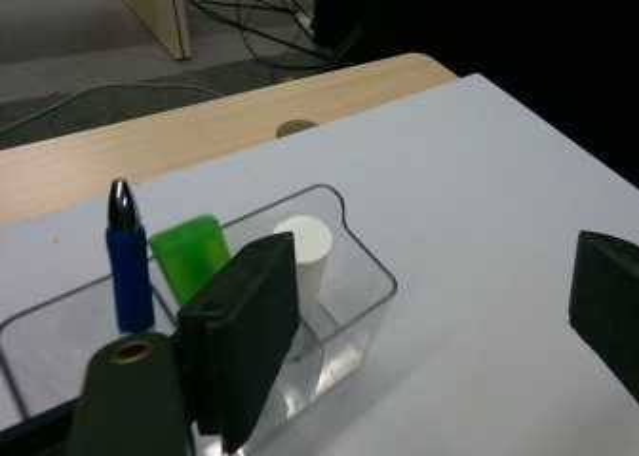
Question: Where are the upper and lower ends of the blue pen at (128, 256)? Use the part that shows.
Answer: (118, 179) and (138, 332)

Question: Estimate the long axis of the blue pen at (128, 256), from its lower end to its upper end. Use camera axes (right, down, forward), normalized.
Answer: (0.01, -0.96, -0.28)

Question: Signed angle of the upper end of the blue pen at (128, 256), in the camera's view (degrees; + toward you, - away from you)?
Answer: 19

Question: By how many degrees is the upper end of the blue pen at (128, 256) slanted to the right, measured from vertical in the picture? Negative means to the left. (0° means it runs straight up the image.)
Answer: -7

